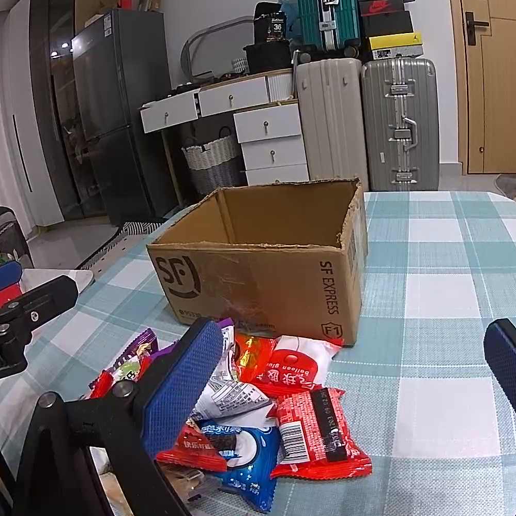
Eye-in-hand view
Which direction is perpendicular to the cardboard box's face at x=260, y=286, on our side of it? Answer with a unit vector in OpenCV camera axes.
x=-0.42, y=0.50, z=-0.76
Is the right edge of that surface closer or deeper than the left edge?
Closer
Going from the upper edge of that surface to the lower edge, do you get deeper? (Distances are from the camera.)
Yes
